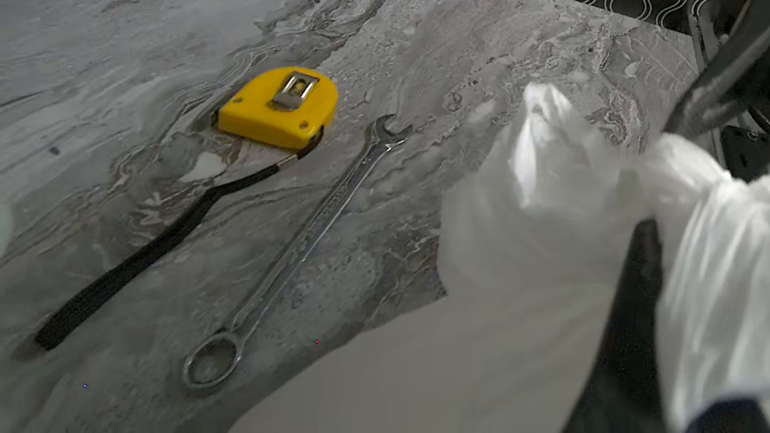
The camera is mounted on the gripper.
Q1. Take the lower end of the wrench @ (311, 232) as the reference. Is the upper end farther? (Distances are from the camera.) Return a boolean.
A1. true

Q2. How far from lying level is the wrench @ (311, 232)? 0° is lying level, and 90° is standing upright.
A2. 0 degrees

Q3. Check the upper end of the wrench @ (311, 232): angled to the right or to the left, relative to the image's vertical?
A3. right

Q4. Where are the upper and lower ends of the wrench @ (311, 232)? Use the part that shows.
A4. (398, 118) and (190, 390)

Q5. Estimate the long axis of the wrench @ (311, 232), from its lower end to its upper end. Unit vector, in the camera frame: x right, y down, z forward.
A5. x=0.43, y=-0.75, z=0.50

